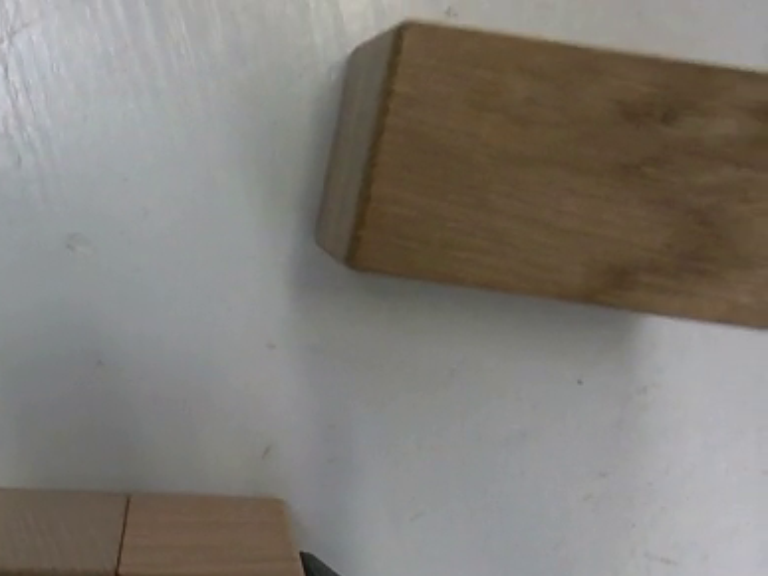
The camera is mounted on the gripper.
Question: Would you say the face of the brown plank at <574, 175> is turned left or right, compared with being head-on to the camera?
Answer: right

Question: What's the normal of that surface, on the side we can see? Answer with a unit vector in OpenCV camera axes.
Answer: [0.23, 0.16, -0.96]

